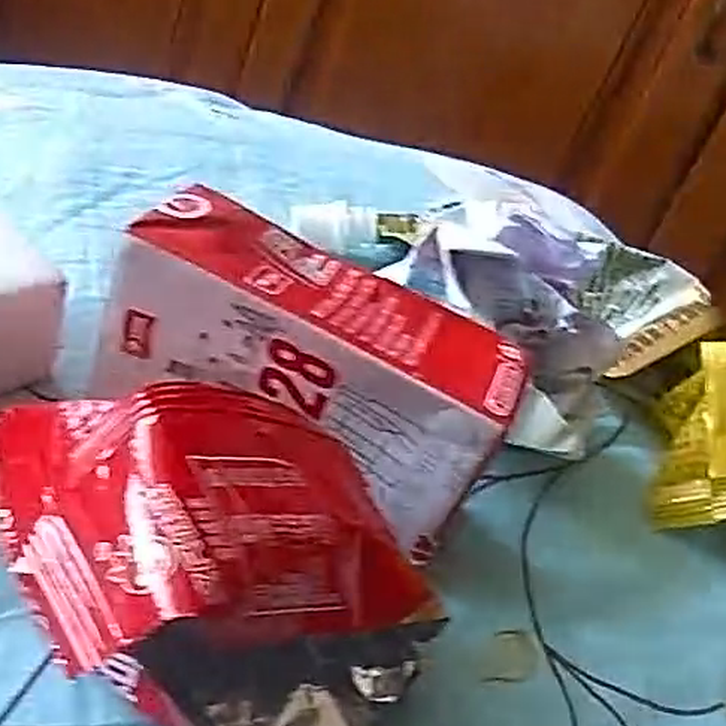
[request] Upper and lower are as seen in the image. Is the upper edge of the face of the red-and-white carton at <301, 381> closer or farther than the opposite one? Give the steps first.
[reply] Normal (right, down, forward): (-0.25, 0.35, -0.90)
Result: closer
